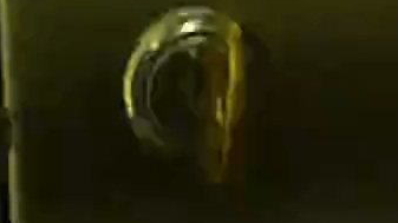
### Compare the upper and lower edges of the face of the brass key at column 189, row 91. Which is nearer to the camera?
Upper.

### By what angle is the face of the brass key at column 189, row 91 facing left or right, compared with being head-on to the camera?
Right by 9°.

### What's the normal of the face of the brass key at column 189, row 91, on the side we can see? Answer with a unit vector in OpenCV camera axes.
(0.16, 0.16, -0.97)

